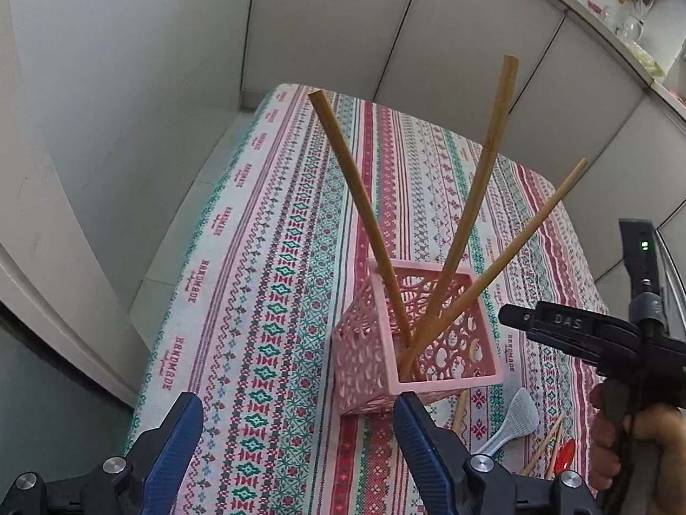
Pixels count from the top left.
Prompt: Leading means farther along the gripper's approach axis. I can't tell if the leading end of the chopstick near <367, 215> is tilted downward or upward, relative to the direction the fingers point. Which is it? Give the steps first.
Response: Ends: lower <409, 345>; upper <315, 90>
Axis, upper to lower (right, down, forward): (0.34, 0.80, 0.50)
Fingers: (-0.14, -0.11, 0.98)
Result: Down

